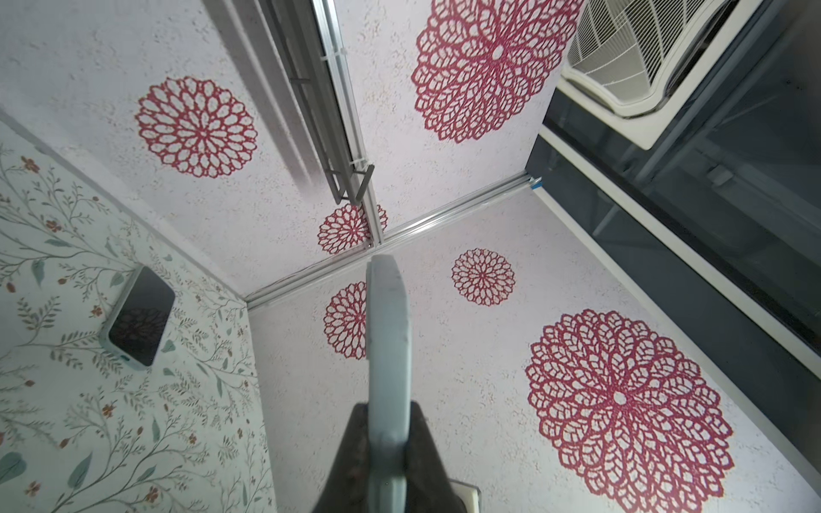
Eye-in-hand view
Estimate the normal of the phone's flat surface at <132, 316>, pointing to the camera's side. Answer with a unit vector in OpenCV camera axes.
[0.90, -0.40, 0.16]
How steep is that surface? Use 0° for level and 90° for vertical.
1 degree.
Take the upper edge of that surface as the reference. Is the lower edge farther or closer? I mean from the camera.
Closer.
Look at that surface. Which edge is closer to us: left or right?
Left.
